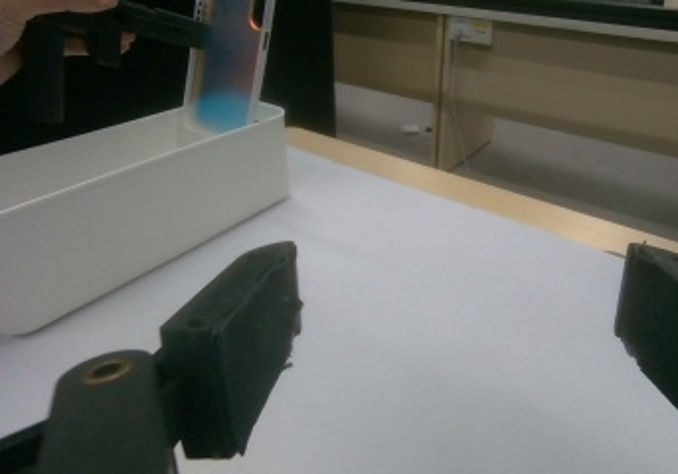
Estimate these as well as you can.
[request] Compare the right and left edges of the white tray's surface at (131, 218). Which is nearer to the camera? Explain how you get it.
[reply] Normal (right, down, forward): x=0.76, y=0.35, z=-0.56
Result: The left edge
